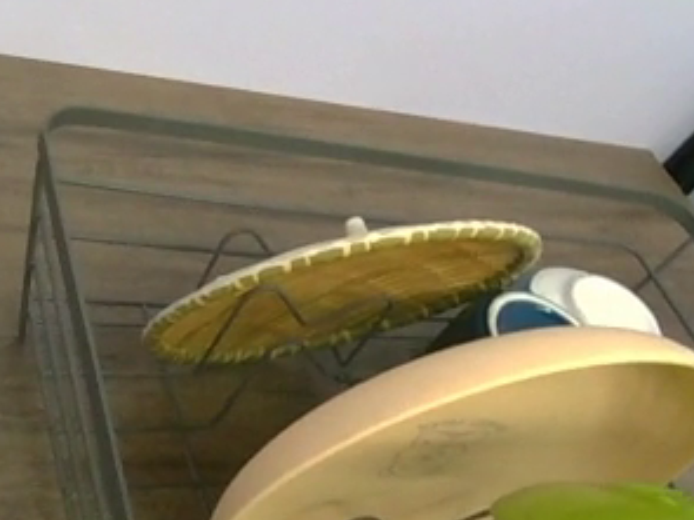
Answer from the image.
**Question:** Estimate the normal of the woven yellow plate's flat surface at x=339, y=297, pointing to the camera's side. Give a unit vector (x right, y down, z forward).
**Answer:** (0.25, 0.93, -0.26)

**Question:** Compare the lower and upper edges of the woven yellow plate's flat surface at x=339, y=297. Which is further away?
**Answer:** lower

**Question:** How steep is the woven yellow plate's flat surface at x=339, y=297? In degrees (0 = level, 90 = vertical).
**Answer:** 71°

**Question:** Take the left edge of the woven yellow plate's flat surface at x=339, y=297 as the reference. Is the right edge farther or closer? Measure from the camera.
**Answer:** farther

